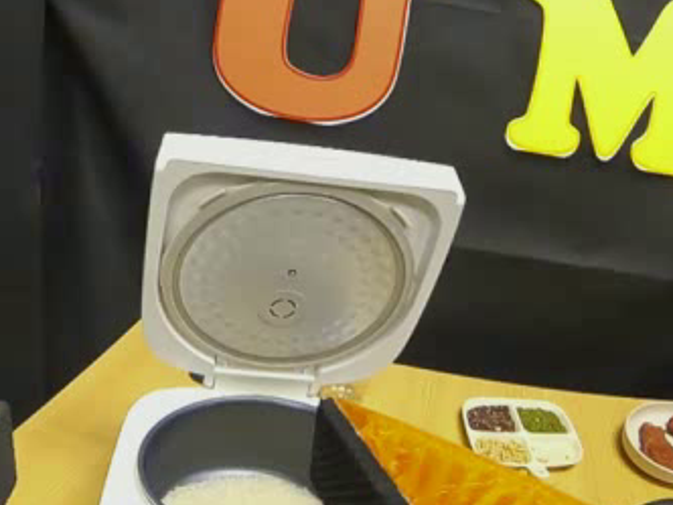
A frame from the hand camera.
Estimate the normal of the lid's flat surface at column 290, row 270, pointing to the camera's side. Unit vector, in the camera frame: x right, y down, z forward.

x=0.11, y=0.60, z=-0.79

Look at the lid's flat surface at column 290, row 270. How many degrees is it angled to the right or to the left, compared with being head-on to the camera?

3° to the right.

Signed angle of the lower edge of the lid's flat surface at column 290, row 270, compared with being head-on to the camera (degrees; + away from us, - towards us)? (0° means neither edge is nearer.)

39

